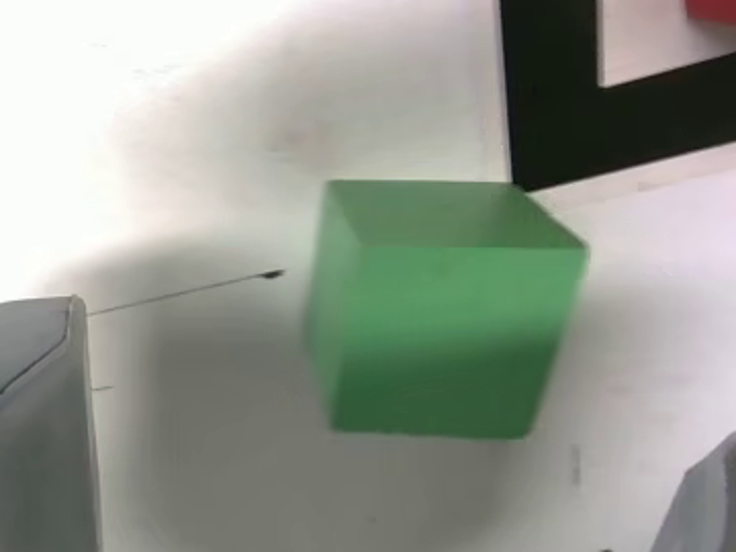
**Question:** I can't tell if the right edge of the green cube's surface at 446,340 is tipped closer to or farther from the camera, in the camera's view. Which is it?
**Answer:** farther

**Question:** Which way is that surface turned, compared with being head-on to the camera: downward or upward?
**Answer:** down

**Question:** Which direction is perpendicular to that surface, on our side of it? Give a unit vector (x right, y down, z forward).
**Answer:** x=0.18, y=0.39, z=-0.90

